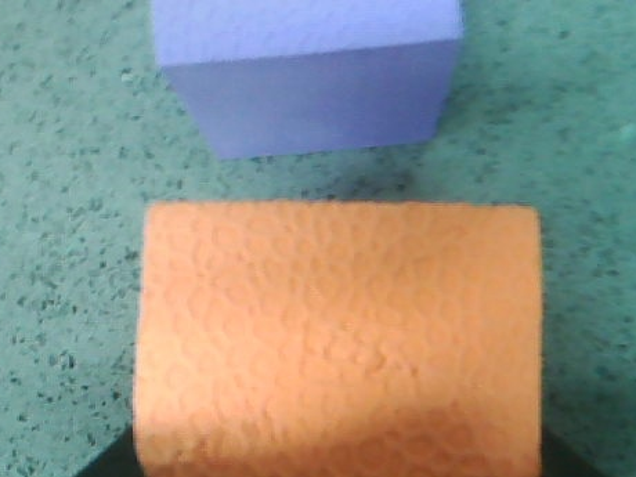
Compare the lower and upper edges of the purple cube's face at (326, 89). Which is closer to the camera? upper
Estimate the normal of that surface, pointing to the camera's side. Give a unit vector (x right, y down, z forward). x=0.07, y=0.98, z=-0.20
